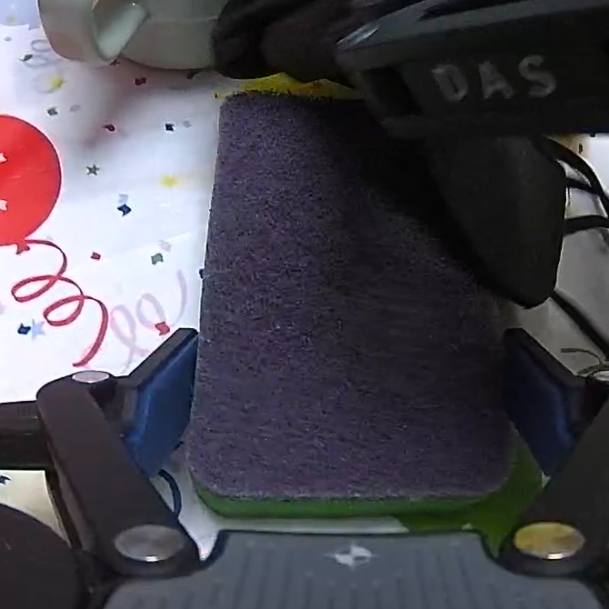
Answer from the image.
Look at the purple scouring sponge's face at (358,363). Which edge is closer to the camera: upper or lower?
the lower edge
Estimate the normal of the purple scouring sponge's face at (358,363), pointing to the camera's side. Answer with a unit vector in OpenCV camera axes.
x=0.02, y=-0.46, z=-0.89
